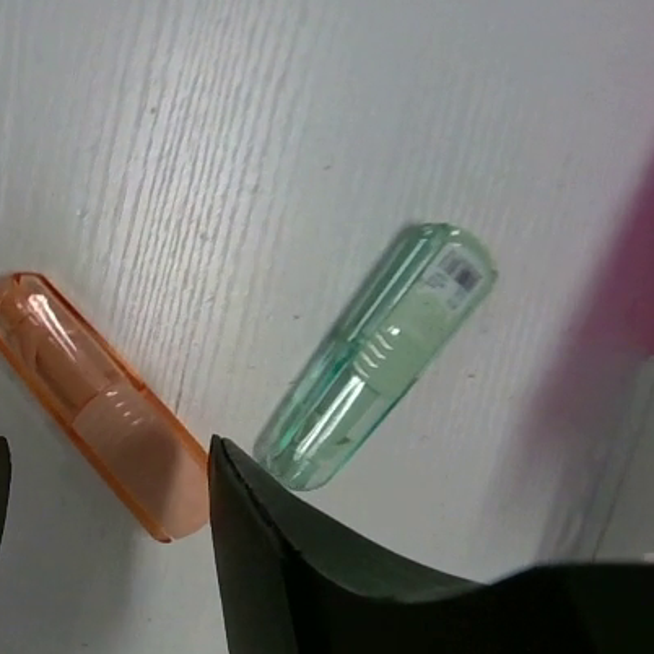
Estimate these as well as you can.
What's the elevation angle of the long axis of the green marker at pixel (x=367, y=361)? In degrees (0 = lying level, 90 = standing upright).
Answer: 4°
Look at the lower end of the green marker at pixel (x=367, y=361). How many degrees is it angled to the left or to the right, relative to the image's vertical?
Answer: 37° left
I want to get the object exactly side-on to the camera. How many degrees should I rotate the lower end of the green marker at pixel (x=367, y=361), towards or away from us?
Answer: turn it 4° away from us
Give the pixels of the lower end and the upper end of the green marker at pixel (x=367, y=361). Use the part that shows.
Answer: (x=278, y=479) and (x=466, y=232)
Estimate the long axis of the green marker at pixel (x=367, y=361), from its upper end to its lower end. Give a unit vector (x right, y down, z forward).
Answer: [-0.58, 0.81, -0.07]
